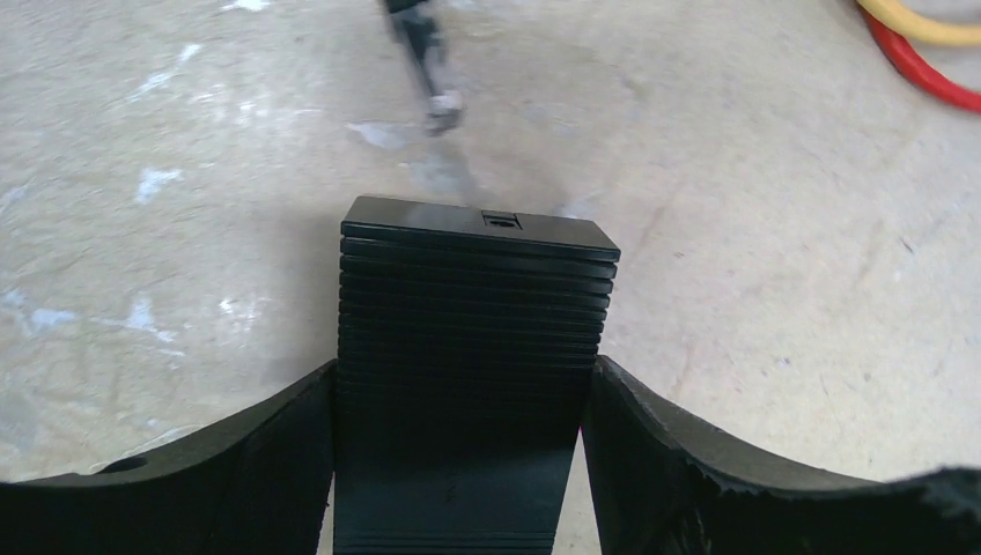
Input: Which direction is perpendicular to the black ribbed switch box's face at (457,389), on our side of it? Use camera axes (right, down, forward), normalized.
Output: (0.11, 0.37, -0.92)
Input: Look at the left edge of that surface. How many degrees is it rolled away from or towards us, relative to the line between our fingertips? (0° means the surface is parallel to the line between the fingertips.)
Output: 6 degrees towards us.
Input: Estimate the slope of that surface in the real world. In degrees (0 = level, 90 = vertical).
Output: 6 degrees.
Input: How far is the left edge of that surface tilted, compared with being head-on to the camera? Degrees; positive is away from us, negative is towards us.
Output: -4
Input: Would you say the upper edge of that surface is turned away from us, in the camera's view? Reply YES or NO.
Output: NO
